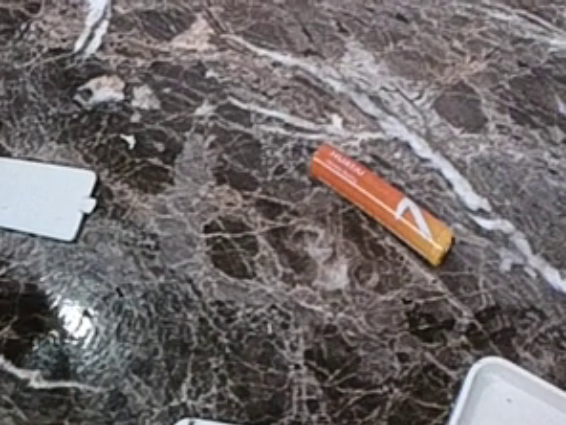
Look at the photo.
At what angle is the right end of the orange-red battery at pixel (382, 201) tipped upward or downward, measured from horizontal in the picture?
37° down.
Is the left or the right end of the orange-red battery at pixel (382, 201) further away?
Left.
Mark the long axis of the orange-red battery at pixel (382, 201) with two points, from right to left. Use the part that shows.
(447, 252) and (314, 154)
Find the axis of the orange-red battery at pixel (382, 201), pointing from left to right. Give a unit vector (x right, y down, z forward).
(0.78, 0.54, -0.31)
